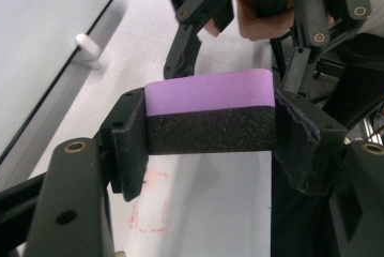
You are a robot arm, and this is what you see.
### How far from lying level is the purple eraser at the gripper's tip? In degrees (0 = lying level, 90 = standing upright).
21°

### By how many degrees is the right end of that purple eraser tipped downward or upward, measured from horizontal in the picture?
Upward by 7°

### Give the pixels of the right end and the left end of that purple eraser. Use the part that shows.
(x=273, y=86) and (x=145, y=101)

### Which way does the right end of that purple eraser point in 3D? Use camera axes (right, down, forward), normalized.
[0.98, -0.10, -0.14]

